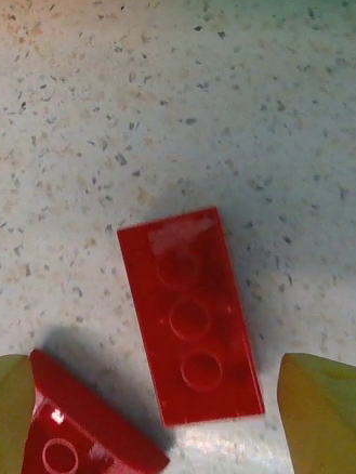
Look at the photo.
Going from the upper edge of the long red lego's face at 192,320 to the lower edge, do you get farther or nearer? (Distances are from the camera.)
Farther.
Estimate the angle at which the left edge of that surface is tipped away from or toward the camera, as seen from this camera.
Away by 8°.
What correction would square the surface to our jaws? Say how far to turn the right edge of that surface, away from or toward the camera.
Turn it away from the camera by 12°.
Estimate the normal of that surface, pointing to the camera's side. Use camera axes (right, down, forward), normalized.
x=-0.16, y=0.08, z=-0.98
